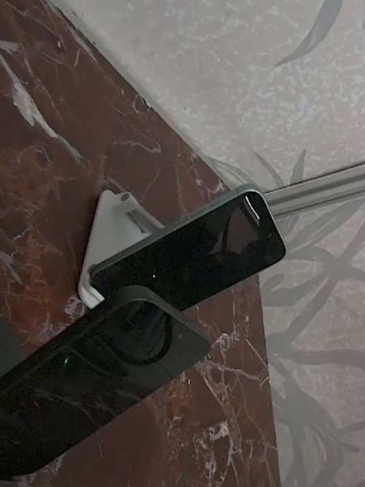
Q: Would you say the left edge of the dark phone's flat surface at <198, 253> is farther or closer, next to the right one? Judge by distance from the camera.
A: Closer
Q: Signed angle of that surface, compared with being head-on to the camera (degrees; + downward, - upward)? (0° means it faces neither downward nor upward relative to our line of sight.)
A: 40
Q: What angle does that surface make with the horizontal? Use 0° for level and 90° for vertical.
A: 72°
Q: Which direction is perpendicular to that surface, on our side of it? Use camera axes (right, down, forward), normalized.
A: [0.13, 0.62, -0.77]
